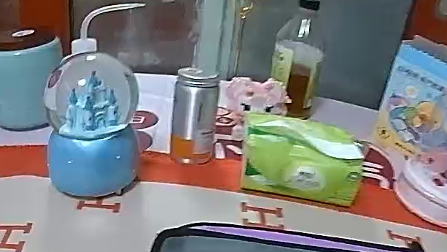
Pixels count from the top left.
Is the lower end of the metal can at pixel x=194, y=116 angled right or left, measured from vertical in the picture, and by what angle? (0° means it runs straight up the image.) 5° left
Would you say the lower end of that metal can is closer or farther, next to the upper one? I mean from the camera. farther
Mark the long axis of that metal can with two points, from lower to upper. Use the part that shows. x=190, y=164 and x=198, y=68
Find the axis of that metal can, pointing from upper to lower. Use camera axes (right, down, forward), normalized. (-0.11, 0.94, 0.31)
